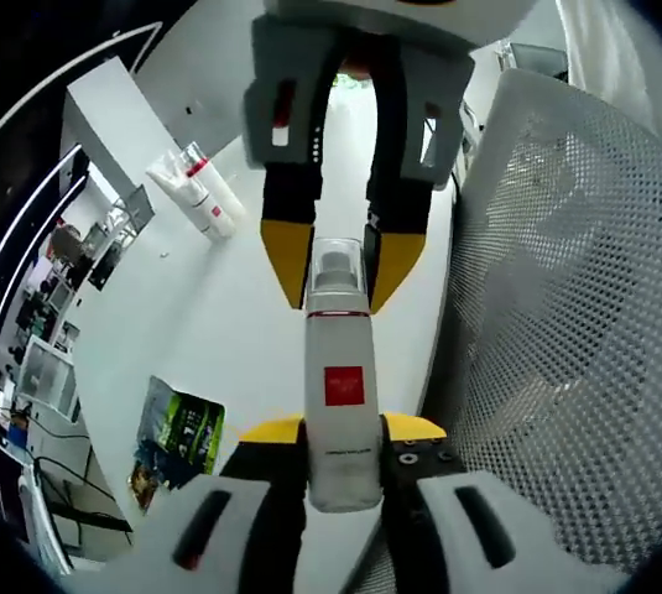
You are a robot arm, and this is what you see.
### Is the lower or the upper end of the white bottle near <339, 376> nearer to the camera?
The lower end.

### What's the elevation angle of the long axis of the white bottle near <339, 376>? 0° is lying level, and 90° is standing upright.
10°.

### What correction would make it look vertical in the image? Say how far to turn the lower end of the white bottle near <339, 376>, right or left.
Turn it left by 2°.

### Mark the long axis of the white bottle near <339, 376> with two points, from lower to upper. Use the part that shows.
<344, 511> and <335, 238>

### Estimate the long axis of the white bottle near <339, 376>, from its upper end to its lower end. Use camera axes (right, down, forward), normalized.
x=0.01, y=0.89, z=-0.45

